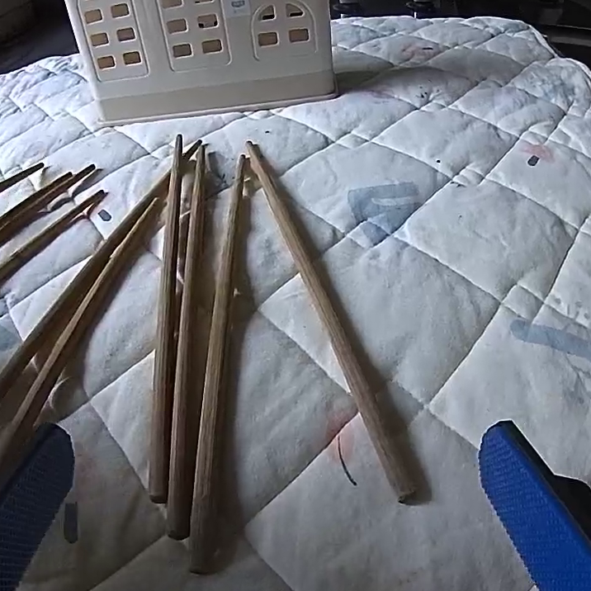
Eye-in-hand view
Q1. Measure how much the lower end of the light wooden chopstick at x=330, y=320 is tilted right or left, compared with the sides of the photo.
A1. 24 deg right

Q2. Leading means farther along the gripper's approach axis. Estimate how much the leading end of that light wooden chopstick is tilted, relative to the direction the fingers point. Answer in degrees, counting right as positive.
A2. -15

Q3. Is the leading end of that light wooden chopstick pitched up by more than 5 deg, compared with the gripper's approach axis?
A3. yes

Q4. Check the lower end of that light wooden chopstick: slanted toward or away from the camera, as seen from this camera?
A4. toward

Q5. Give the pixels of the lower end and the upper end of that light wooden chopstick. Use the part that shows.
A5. x=407, y=499 and x=247, y=141

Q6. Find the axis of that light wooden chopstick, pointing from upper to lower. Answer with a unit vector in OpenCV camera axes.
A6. (0.27, 0.67, -0.69)

